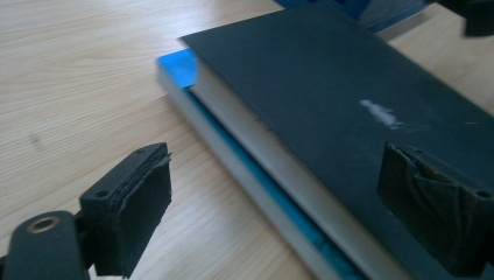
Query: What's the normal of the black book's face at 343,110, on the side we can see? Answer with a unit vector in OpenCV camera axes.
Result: [0.19, -0.54, -0.82]
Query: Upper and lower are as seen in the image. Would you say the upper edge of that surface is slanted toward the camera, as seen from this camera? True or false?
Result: false
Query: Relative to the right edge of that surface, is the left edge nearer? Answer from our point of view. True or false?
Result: true
